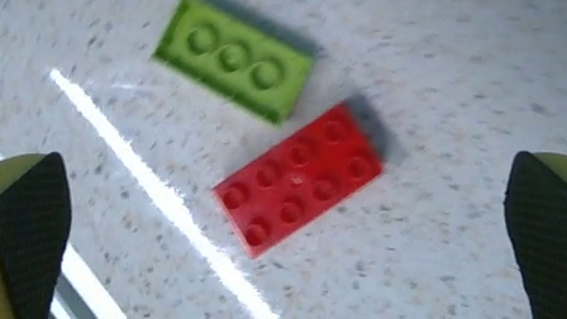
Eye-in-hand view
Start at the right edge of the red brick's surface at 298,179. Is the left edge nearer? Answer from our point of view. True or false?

False

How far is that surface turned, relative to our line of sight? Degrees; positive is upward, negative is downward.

-9

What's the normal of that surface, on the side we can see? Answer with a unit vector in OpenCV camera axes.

(-0.17, 0.12, -0.98)

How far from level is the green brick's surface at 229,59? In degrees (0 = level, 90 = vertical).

2 degrees

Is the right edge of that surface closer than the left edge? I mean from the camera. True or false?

True

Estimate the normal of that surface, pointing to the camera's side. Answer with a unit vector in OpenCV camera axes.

(-0.16, 0.12, -0.98)

